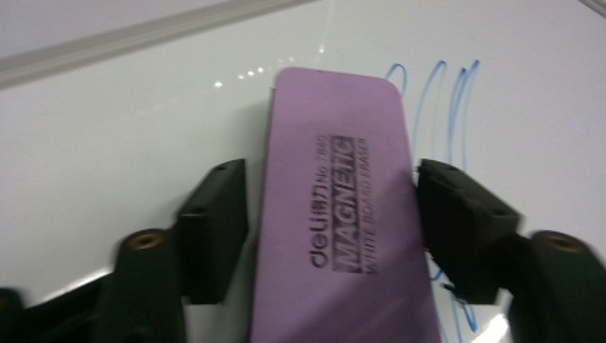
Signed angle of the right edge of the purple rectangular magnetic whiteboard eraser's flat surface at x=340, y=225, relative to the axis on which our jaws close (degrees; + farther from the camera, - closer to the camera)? 8
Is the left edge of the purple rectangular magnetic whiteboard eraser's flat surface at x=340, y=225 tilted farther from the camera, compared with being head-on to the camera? nope
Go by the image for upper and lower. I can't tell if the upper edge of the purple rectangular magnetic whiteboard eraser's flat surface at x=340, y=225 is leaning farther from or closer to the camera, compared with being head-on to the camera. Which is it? farther from the camera
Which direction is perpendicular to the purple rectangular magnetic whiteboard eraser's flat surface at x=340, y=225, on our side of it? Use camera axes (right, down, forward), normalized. x=0.13, y=-0.46, z=-0.88
